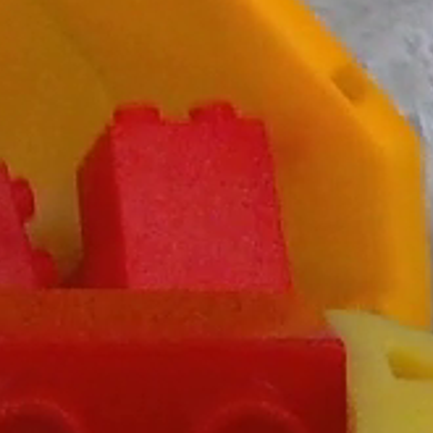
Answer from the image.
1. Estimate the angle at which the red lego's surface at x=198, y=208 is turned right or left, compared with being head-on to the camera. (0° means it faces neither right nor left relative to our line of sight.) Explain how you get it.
Normal (right, down, forward): x=0.34, y=-0.29, z=-0.89
Result: 20 degrees right
